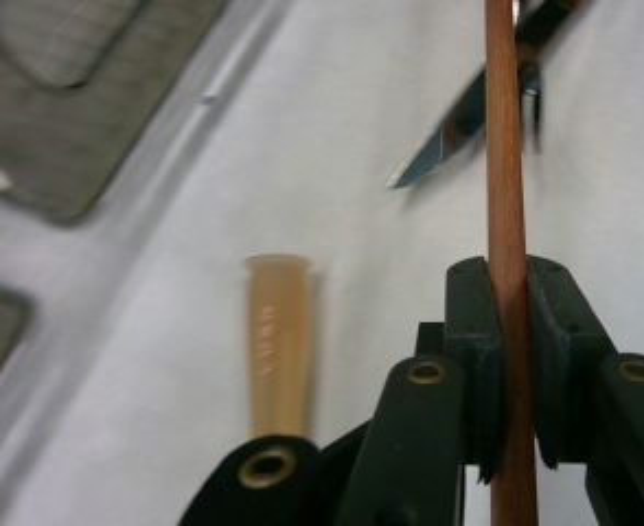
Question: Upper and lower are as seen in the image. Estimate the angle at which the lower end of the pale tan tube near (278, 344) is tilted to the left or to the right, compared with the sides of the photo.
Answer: to the right by 1°

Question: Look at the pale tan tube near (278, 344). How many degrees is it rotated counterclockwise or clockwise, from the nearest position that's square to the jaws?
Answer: counterclockwise by 4°

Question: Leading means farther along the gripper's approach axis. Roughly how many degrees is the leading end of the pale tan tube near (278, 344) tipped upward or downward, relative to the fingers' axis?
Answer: upward by 65°

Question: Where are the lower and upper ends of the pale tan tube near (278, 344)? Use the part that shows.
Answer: (280, 437) and (276, 255)

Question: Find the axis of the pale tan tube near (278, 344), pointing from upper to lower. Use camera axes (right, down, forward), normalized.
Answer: x=0.03, y=0.99, z=-0.14

